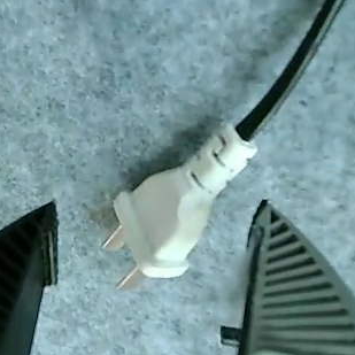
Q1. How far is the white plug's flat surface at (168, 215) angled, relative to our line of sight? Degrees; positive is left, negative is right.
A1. 36

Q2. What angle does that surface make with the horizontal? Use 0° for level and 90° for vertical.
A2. 47°

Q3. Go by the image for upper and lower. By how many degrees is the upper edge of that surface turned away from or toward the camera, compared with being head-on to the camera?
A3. 2° away from the camera

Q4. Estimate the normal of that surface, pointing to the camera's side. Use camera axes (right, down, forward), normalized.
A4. x=-0.57, y=-0.08, z=-0.82

